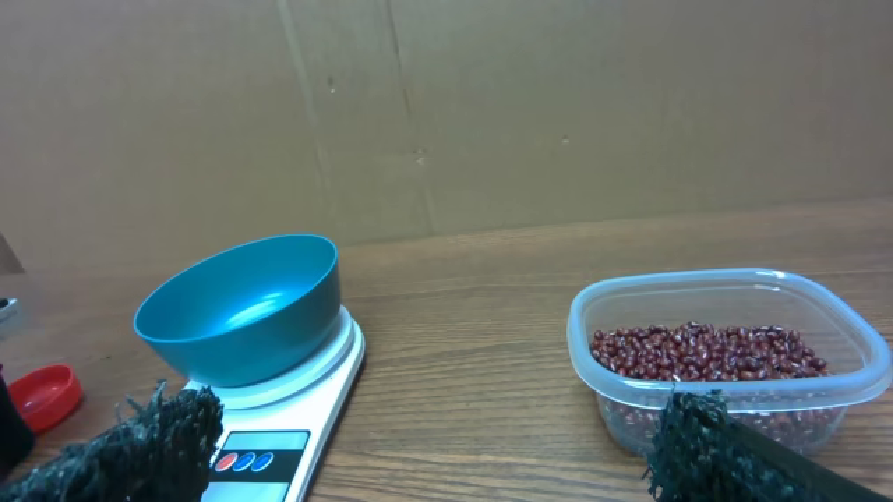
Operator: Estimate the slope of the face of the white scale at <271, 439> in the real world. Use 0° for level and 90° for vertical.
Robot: 6 deg
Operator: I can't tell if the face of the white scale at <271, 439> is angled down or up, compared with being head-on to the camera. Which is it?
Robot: Up
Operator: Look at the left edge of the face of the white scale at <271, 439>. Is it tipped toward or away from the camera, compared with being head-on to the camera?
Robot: Away from the camera
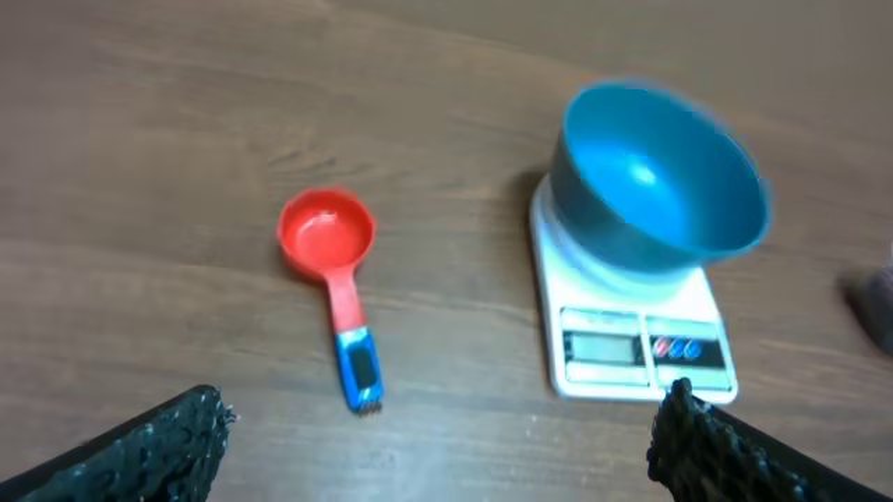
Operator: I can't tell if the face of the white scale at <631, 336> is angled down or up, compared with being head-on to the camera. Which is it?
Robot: Up
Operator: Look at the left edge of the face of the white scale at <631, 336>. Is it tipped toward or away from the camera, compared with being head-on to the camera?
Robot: Toward the camera
